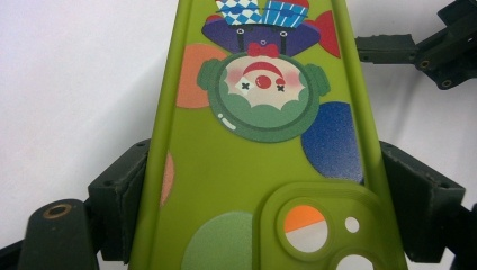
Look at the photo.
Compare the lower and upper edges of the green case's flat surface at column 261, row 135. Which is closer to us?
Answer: Lower
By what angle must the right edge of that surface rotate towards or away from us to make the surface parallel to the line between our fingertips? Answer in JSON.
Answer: {"turn": "towards", "degrees": 3}
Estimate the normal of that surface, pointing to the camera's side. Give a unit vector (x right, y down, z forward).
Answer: [0.04, -0.39, -0.92]
